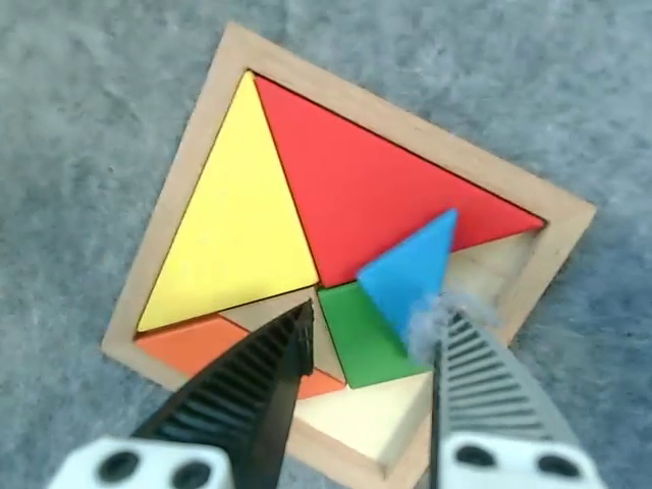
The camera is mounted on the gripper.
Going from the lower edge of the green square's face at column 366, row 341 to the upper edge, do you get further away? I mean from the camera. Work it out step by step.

Normal (right, down, forward): (-0.15, 0.23, -0.96)
Result: No.

